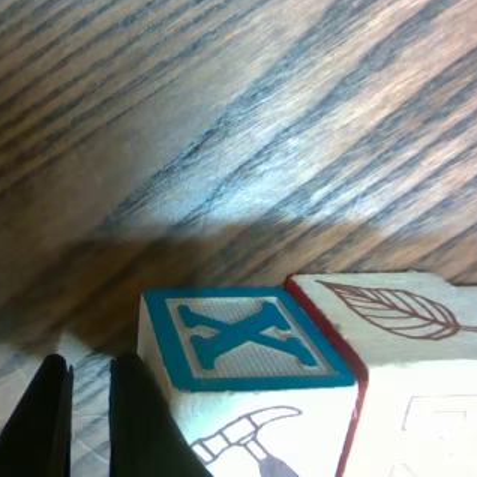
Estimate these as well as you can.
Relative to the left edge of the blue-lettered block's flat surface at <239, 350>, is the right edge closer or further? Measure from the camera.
Further
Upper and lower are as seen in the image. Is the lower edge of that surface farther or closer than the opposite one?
Closer
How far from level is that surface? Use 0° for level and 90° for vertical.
88°
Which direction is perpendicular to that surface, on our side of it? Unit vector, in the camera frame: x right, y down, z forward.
[0.12, -0.92, -0.38]
